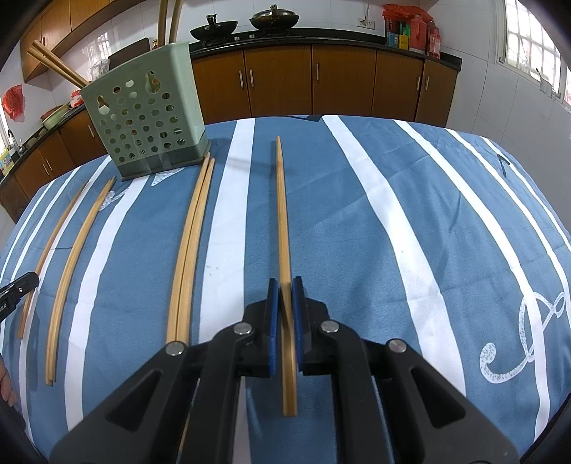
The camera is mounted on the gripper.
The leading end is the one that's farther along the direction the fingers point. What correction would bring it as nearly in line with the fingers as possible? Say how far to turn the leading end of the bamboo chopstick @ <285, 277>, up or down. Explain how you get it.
Ends: upper <278, 136>; lower <291, 416>
Axis, lower to upper (right, down, forward): x=-0.04, y=-0.76, z=0.65
Fingers: x=-0.01, y=-0.25, z=0.97
Result: Turn it down by 35 deg.
